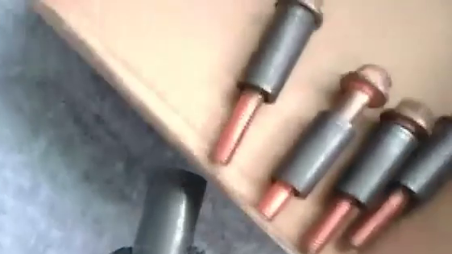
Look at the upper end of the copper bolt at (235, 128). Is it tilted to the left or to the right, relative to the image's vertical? right
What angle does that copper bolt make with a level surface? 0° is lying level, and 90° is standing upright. 2 degrees
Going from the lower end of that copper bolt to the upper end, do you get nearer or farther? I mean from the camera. farther
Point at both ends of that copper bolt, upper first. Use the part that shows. (255, 90) and (217, 163)
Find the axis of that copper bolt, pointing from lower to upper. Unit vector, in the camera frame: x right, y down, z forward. (0.46, -0.87, 0.20)
